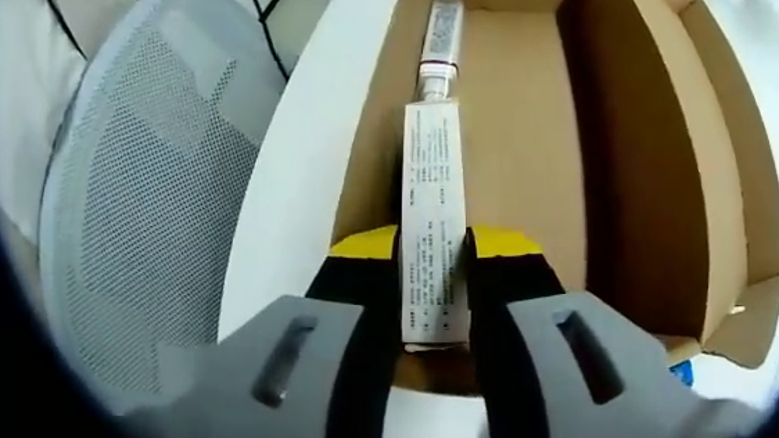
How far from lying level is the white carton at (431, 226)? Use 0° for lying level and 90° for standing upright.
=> 2 degrees.
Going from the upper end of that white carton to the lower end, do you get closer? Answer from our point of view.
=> Yes.
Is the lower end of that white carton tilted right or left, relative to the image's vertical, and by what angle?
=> 1 degree right.
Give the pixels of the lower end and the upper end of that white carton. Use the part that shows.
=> (433, 350) and (430, 100)
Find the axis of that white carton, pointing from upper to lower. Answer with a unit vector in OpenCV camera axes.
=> (-0.05, 0.97, -0.23)
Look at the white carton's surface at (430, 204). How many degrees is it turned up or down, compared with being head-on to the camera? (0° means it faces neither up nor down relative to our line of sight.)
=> 16 degrees up.
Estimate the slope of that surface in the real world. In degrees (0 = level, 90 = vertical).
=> 3 degrees.
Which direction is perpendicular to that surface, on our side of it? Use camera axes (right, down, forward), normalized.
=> (-0.21, -0.23, -0.95)
